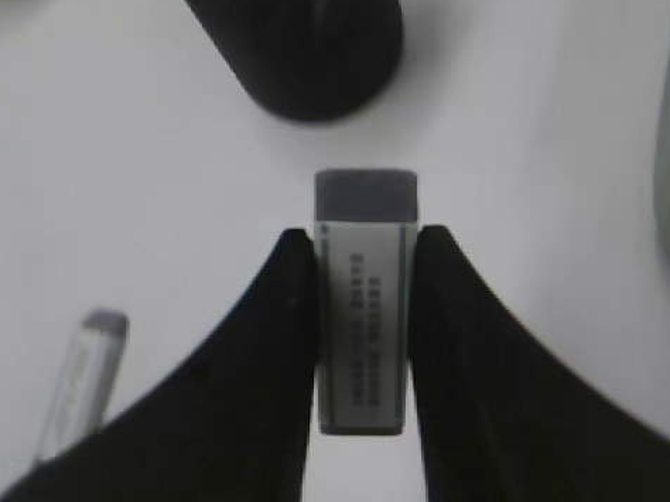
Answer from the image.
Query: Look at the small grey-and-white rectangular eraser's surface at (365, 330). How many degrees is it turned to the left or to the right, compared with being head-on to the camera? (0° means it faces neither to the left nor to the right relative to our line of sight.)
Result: 4 degrees right
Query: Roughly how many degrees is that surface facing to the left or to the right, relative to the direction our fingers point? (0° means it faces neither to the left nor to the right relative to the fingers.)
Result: 2 degrees right
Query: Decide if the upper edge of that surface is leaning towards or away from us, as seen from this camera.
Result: towards
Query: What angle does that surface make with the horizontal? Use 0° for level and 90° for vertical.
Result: 55 degrees
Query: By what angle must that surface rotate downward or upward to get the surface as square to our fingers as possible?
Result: turn it 5 degrees up
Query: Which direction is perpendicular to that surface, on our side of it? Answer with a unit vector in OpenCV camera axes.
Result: (0.02, 0.62, -0.79)
